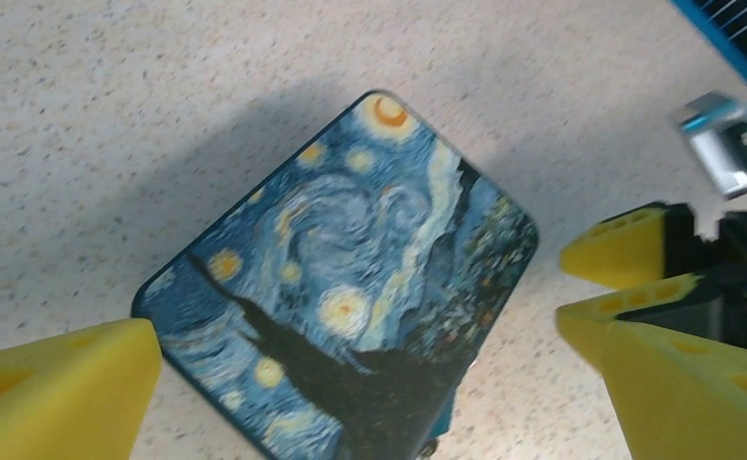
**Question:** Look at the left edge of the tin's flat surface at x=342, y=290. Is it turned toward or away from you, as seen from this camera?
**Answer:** toward

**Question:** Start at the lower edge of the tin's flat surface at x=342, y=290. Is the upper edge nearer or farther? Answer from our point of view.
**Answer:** farther

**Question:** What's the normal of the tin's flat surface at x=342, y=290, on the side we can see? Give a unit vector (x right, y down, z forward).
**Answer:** [0.31, -0.33, -0.89]

